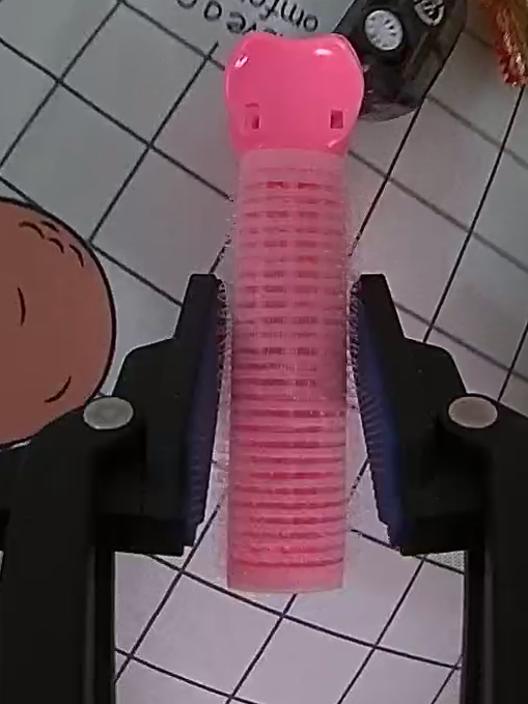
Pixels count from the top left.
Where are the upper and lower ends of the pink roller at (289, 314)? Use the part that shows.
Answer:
(290, 32) and (287, 591)
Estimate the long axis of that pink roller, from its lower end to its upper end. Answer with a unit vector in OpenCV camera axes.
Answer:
[0.01, -1.00, 0.01]
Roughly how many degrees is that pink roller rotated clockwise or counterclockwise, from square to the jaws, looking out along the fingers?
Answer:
1° CW
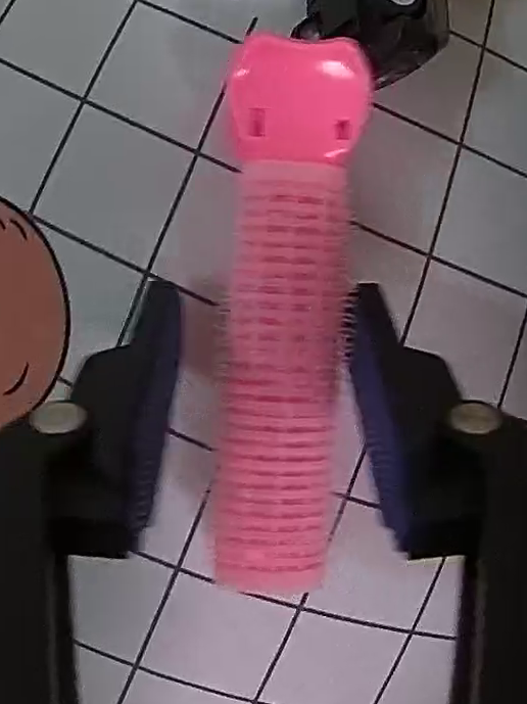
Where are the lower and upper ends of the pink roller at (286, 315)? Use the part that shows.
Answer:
(269, 591) and (297, 34)
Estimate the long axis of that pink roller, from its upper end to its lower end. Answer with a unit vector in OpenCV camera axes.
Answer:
[-0.05, 1.00, 0.08]
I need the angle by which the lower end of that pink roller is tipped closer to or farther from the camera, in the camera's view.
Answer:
1° farther
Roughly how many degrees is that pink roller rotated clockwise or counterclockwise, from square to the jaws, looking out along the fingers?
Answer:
3° CW
